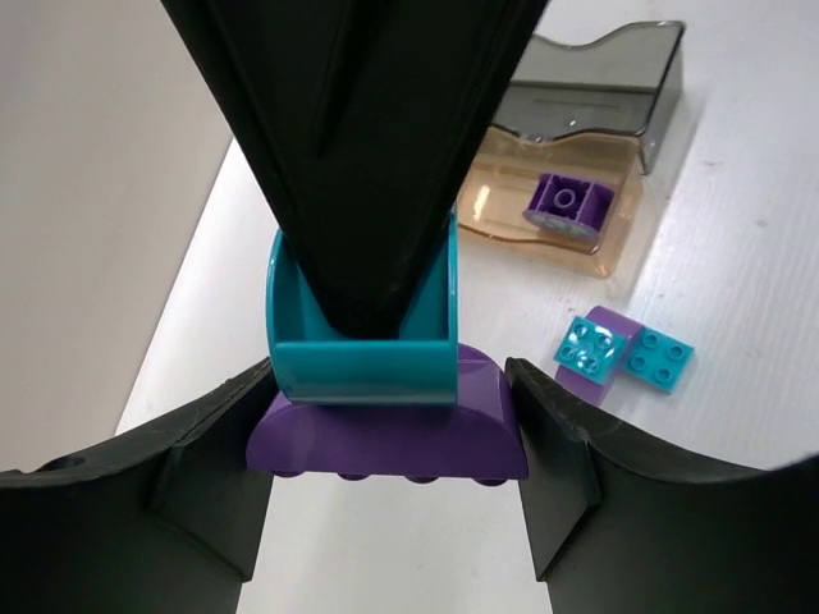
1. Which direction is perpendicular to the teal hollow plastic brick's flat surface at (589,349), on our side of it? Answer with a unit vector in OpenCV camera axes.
[-0.46, -0.23, -0.86]
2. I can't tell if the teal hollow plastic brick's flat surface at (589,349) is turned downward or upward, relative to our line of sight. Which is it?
Up
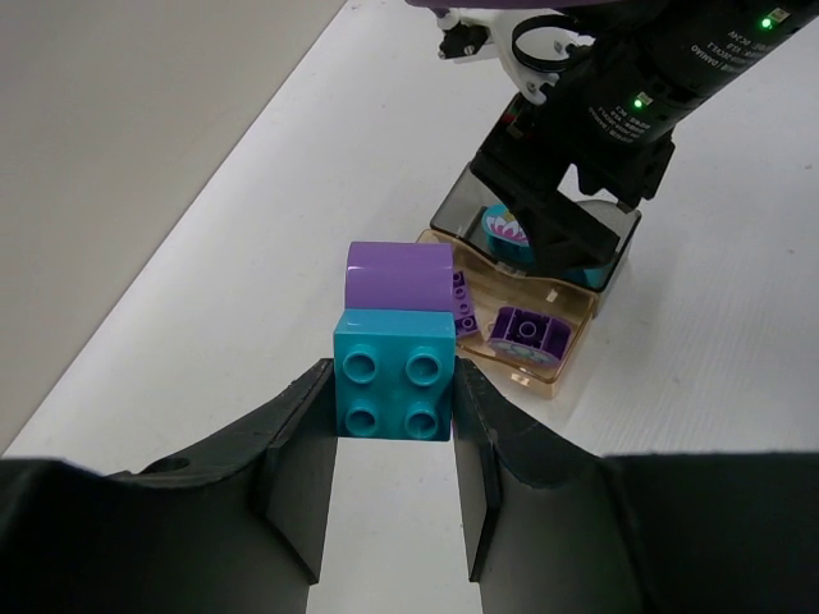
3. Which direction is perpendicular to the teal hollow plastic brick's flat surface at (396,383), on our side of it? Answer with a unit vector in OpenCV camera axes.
[-0.03, 0.24, -0.97]
